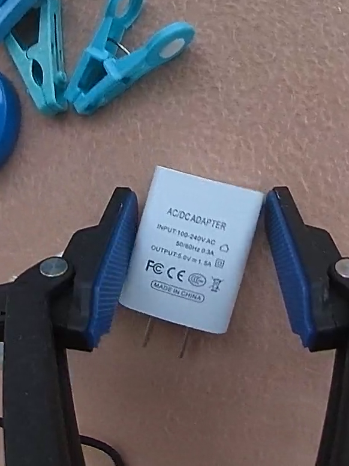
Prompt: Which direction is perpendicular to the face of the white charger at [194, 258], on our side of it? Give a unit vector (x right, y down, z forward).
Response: [-0.12, 0.04, -0.99]

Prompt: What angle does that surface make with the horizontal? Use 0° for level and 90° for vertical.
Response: 5°

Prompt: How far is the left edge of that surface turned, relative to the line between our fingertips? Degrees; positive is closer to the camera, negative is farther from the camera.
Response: -3

